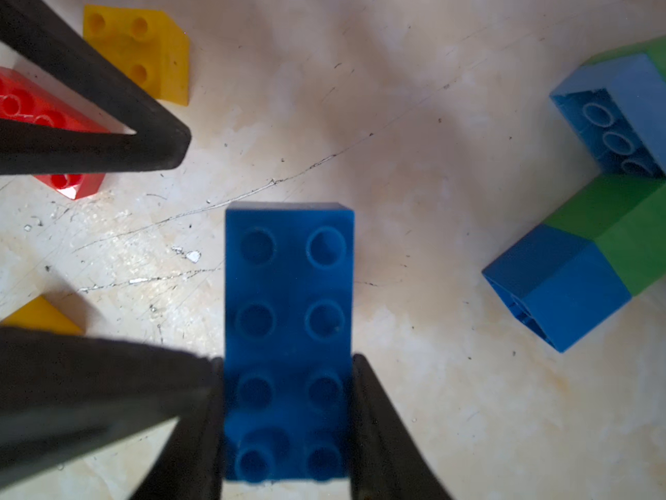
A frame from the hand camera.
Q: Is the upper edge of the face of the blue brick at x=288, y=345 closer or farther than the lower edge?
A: Closer.
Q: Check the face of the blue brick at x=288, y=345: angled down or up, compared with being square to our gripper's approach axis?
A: Up.
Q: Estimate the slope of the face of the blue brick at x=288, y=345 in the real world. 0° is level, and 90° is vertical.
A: 7°.
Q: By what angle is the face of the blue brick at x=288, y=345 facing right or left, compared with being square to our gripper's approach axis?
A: Right by 3°.
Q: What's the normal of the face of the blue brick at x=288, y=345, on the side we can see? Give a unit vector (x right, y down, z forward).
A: [0.19, 0.20, -0.96]
